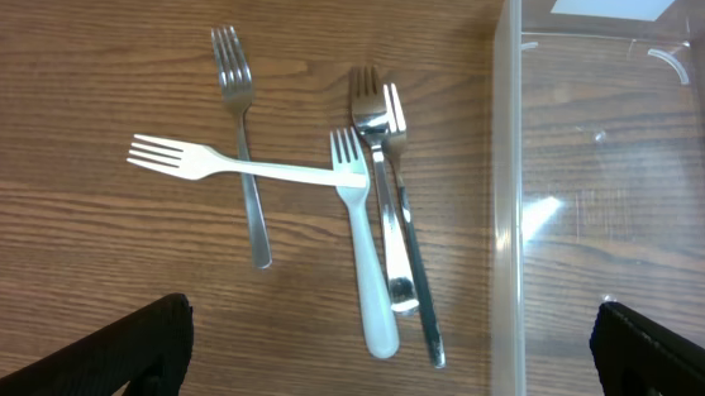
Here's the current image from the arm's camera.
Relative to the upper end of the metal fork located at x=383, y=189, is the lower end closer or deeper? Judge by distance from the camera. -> Closer
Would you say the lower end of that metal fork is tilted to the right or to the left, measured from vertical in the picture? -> Right
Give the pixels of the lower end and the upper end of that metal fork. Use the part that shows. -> x=405, y=314 and x=361, y=67
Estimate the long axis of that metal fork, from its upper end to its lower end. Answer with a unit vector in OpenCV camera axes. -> x=0.16, y=0.98, z=-0.14
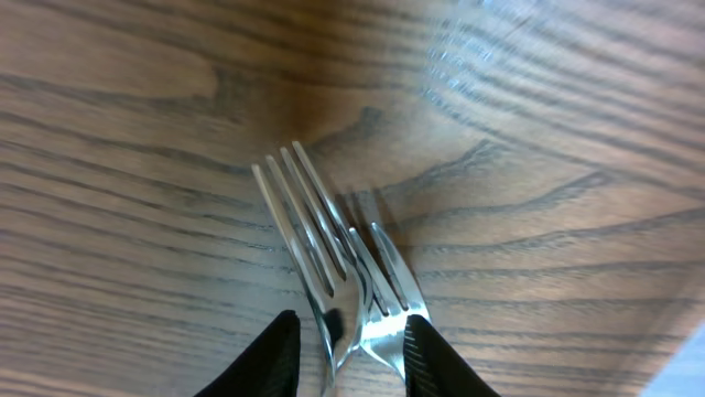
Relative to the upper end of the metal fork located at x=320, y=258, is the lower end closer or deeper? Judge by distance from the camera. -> Deeper
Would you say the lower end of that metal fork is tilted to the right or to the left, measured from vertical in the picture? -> Right
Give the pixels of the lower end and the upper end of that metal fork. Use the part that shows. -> x=361, y=379 and x=283, y=145
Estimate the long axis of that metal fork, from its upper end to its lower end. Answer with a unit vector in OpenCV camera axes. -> x=0.25, y=0.90, z=0.36
